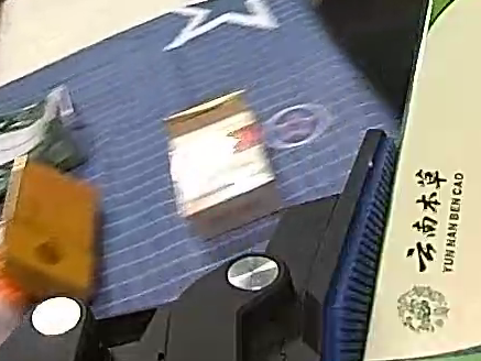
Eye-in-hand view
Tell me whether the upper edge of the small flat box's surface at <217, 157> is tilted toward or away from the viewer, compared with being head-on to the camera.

Away from the viewer.

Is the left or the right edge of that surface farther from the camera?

The left edge.

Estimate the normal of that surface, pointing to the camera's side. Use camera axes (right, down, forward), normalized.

(-0.37, -0.64, -0.67)

